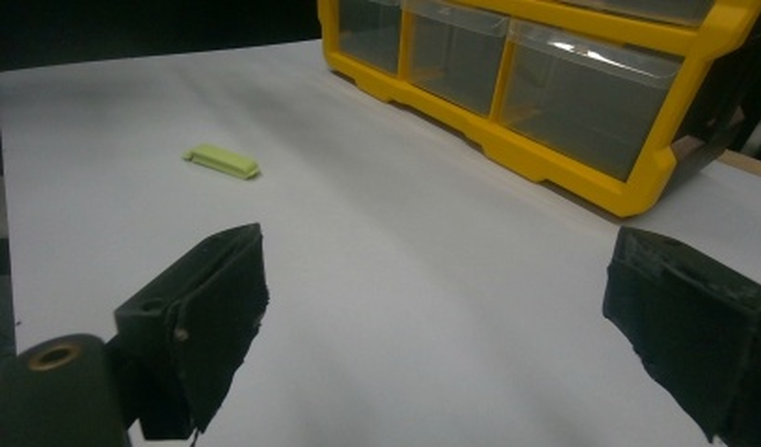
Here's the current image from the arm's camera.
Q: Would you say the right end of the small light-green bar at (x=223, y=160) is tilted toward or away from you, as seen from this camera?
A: toward me
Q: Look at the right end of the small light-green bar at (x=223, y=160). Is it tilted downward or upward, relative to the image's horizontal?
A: downward
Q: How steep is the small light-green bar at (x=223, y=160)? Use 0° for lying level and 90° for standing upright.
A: 1°
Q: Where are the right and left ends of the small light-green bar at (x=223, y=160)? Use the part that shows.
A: (x=259, y=172) and (x=185, y=148)
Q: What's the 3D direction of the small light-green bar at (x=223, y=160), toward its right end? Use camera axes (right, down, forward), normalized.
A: (0.90, 0.29, -0.31)
